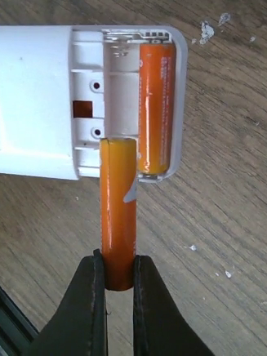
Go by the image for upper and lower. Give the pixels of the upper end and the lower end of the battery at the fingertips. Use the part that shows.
(117, 139) and (119, 291)
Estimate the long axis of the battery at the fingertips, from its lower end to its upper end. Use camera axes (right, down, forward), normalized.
(0.00, -0.98, -0.22)
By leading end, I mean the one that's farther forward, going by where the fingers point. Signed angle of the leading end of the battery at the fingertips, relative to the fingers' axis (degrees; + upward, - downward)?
74
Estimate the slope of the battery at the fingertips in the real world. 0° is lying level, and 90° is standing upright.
1°.
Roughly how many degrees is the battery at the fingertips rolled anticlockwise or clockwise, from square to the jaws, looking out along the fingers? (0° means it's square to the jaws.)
0°.
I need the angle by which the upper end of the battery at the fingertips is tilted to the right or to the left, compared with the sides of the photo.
1° left.
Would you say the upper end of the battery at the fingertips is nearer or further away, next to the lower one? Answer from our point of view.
Nearer.
